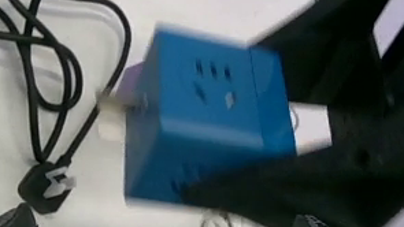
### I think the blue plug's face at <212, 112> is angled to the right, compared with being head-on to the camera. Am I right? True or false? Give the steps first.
Normal (right, down, forward): x=0.34, y=-0.62, z=-0.71
Result: true

